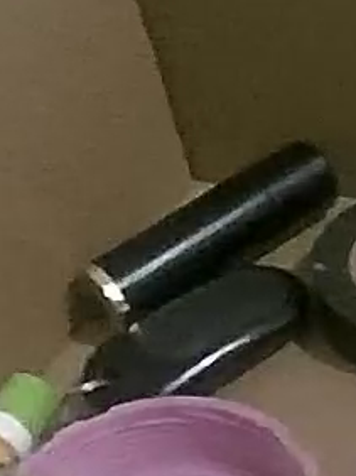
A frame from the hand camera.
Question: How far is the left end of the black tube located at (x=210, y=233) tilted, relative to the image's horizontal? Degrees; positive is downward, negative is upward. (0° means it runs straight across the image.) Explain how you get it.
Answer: Ends: left (x=90, y=306); right (x=331, y=162)
Result: 31

